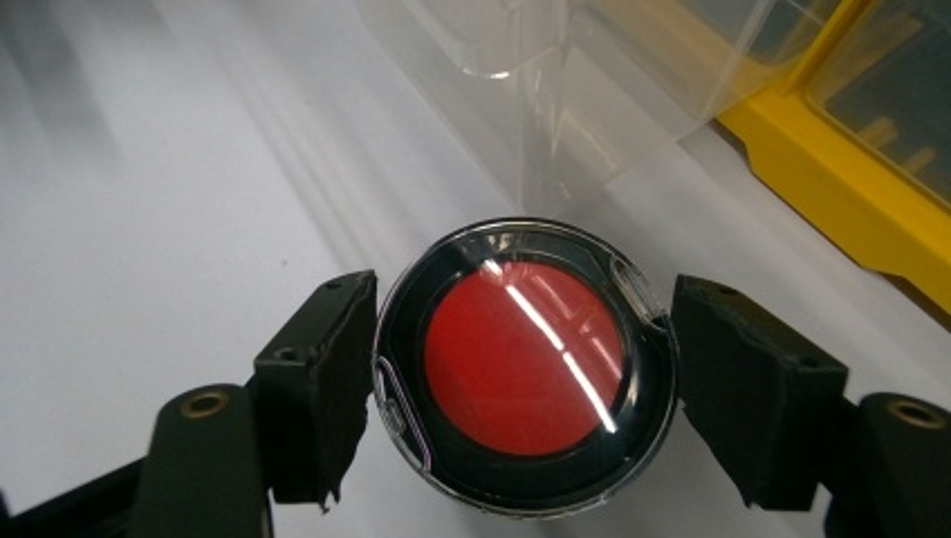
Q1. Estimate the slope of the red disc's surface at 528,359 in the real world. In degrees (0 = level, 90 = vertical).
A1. 2 degrees

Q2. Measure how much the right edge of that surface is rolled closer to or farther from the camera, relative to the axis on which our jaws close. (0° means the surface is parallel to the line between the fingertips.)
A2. closer to the camera by 3 degrees

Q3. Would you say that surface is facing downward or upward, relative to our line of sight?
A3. upward

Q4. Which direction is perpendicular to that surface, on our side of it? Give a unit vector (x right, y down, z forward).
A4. (-0.05, -0.37, -0.93)

